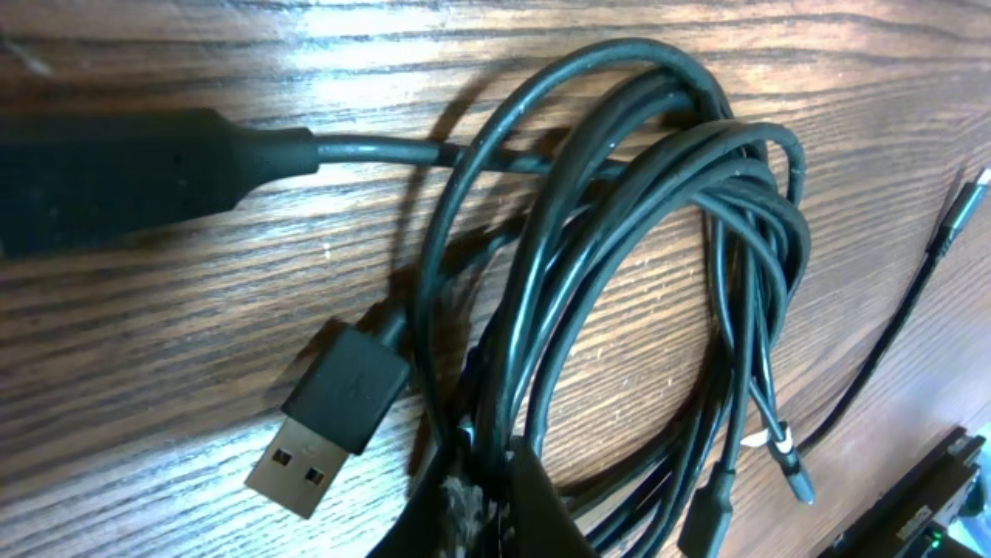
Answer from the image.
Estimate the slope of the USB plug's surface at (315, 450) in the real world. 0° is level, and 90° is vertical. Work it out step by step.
Normal (right, down, forward): (0.15, 0.00, -0.99)
Up: (0.52, 0.35, -0.78)
Result: 32 deg

